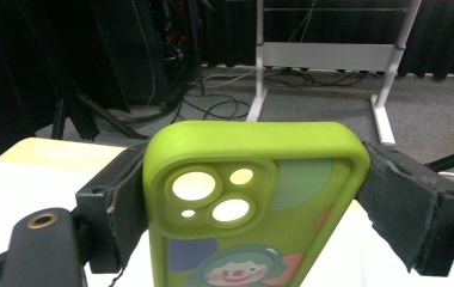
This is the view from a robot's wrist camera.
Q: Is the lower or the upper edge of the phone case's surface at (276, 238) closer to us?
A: Upper
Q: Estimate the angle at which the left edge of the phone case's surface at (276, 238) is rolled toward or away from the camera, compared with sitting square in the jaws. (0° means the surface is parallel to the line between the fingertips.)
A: 9 degrees toward
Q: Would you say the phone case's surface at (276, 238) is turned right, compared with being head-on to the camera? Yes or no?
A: Yes
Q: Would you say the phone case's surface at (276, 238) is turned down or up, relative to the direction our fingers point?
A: Down
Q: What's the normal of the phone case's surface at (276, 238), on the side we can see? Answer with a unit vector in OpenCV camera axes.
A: x=0.15, y=0.58, z=-0.80
